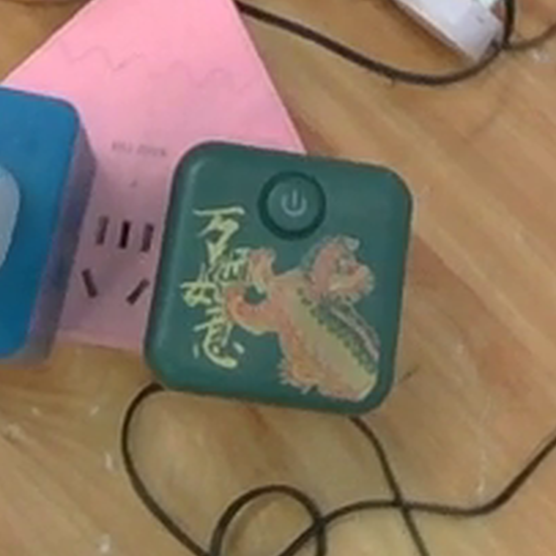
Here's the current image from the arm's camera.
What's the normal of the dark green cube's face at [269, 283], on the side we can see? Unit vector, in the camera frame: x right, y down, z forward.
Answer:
(0.06, -0.10, -0.99)
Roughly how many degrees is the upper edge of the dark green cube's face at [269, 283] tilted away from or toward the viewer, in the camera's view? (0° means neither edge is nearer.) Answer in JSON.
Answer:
{"direction": "away", "degrees": 6}
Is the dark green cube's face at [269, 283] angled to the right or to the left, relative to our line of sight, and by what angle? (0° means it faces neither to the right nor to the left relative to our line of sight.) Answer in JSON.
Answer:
{"direction": "right", "degrees": 3}
